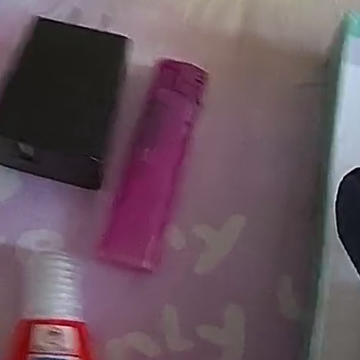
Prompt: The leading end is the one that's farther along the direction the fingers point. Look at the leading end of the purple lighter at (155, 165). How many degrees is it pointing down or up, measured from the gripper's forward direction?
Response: up by 42 deg

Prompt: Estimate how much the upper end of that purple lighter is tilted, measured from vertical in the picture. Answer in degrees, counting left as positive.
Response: -16

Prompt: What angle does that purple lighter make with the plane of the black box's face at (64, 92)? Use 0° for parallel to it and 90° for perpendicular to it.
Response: 5 deg

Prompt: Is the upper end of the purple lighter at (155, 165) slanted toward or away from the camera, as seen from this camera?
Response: away

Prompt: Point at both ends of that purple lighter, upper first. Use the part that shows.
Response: (184, 62) and (125, 267)

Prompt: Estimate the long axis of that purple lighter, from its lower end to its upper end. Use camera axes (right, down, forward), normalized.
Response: [0.24, -0.92, 0.30]

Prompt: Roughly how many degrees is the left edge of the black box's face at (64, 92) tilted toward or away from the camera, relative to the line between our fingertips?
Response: toward by 3 deg

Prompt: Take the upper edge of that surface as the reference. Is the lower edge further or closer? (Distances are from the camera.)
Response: closer

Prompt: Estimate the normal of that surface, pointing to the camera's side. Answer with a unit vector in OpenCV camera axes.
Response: [0.14, -0.36, -0.92]

